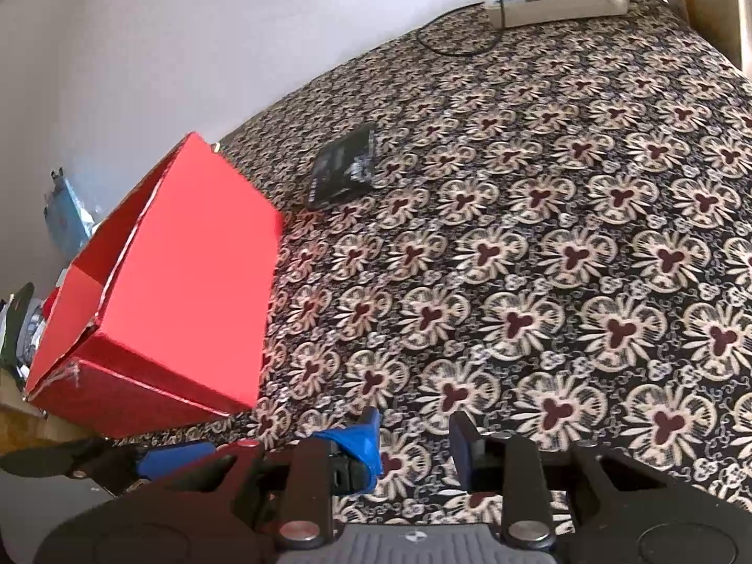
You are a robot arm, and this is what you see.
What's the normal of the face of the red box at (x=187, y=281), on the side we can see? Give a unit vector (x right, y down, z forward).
x=0.86, y=-0.31, z=-0.39
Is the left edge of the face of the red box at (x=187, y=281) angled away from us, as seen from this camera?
no
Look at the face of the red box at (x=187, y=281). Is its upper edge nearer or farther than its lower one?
farther
